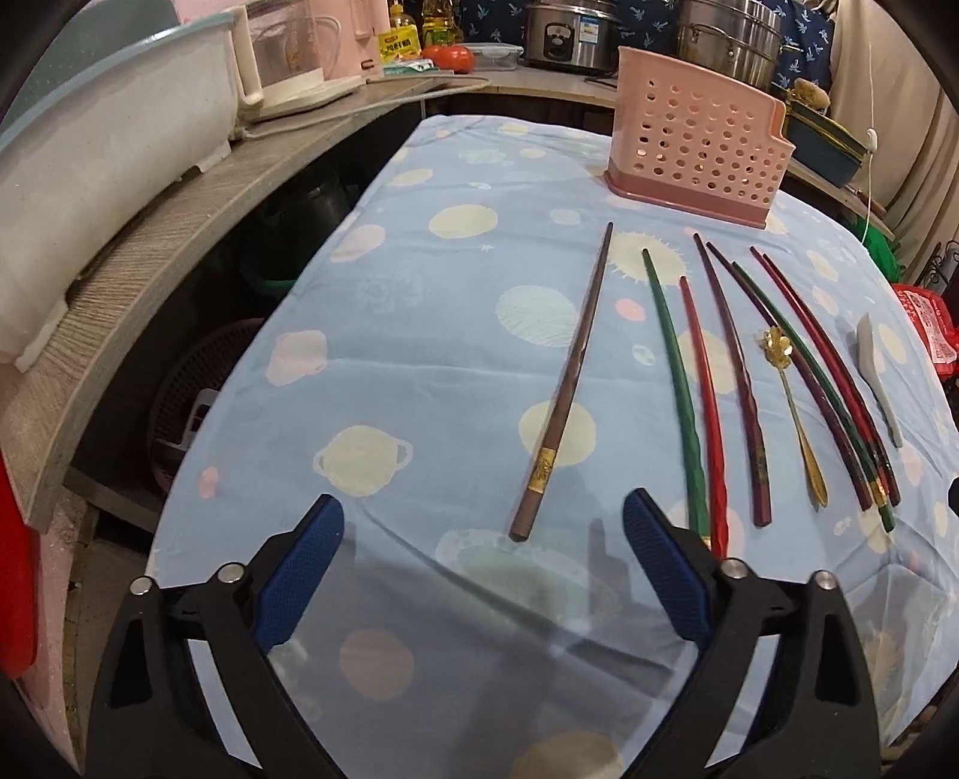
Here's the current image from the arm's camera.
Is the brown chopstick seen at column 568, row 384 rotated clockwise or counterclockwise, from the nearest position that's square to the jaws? CW
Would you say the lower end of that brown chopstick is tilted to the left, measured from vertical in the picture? Yes
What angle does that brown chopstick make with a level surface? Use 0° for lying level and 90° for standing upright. 1 deg
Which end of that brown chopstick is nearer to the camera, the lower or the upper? Lower
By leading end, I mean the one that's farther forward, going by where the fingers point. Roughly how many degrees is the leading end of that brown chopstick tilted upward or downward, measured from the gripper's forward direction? 41 deg up
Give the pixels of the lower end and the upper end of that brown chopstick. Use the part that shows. column 514, row 542 and column 610, row 222
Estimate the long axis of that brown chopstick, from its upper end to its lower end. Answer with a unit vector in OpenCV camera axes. [-0.37, 0.77, -0.52]
